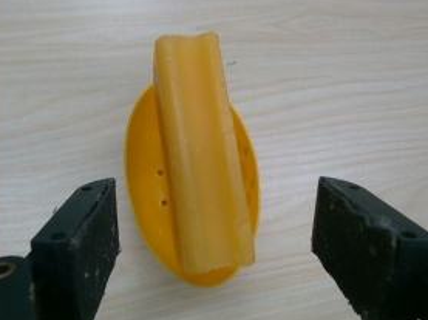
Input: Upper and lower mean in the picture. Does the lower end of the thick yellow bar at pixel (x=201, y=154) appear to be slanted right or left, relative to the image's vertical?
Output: Right.
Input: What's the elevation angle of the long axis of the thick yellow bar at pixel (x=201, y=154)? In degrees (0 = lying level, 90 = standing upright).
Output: 6 deg.
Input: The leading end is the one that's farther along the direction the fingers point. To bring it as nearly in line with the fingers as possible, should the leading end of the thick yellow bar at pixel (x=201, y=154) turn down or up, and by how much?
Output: Turn it down by 61 deg.
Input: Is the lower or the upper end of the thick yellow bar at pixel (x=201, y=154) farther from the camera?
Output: Upper.
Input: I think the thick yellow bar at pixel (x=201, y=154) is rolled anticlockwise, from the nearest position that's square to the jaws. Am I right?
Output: Yes.
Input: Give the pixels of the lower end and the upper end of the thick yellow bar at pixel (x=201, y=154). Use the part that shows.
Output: (x=218, y=270) and (x=184, y=33)
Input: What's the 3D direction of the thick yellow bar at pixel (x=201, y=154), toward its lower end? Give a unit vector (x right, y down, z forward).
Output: (0.14, 0.96, -0.23)
